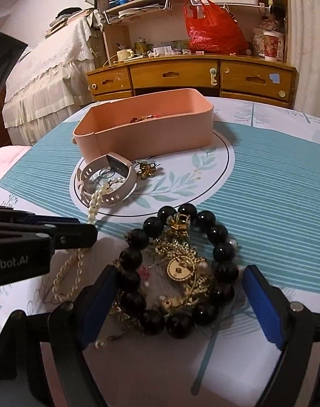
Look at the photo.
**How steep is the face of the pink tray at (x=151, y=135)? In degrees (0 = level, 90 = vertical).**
90 degrees

